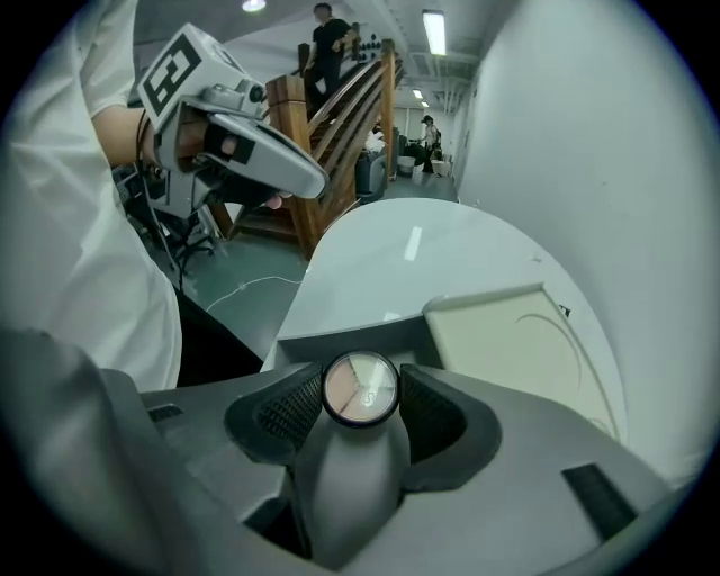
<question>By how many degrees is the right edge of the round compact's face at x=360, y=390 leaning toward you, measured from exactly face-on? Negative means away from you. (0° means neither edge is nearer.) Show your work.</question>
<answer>Normal (right, down, forward): (0.02, -0.56, -0.83)
Result: -1</answer>
